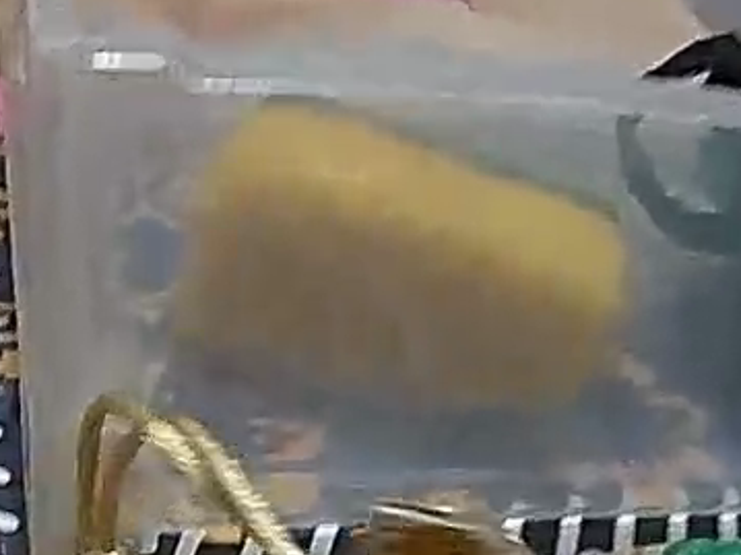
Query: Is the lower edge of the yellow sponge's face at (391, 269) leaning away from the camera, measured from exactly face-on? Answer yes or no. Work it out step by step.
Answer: Normal (right, down, forward): x=0.27, y=0.61, z=-0.74
Result: yes
